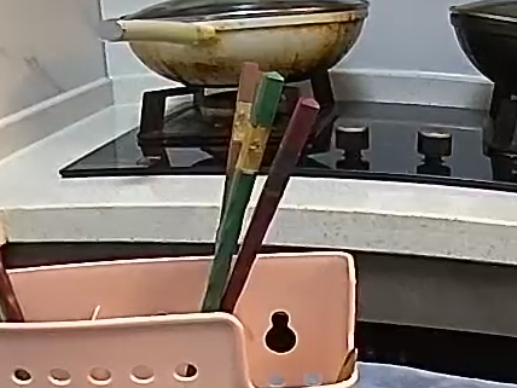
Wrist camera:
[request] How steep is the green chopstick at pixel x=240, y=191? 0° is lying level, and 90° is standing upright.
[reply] 73°
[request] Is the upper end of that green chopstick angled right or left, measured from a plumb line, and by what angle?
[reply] 17° right
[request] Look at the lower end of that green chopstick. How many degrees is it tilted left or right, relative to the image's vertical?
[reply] 15° left
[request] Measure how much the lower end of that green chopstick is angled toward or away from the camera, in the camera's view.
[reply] 21° away
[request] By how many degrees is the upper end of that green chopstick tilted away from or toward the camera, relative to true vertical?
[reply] 4° toward
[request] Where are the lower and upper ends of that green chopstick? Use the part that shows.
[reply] x=208, y=312 and x=274, y=72
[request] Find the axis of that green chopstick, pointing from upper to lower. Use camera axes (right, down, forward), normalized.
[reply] x=-0.25, y=0.90, z=0.35
